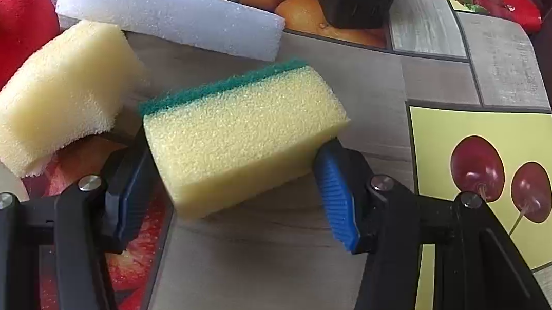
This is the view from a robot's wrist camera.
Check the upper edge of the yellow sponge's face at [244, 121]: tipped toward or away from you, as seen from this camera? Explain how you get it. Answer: Normal (right, down, forward): [0.19, -0.31, -0.93]
Result: away
